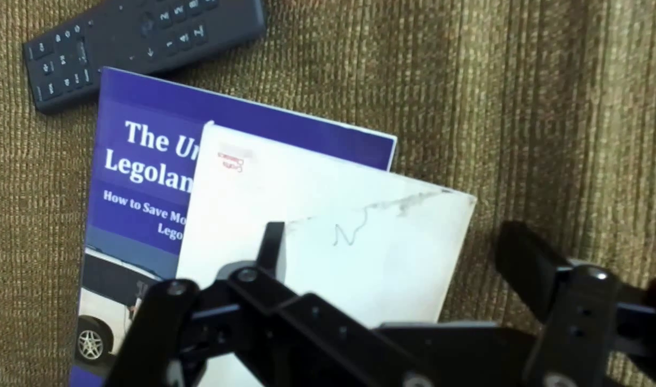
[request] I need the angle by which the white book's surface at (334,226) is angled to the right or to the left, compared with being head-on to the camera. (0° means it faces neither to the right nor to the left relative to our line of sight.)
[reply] 16° to the left.
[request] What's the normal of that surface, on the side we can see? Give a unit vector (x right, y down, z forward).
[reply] [-0.28, 0.04, -0.96]
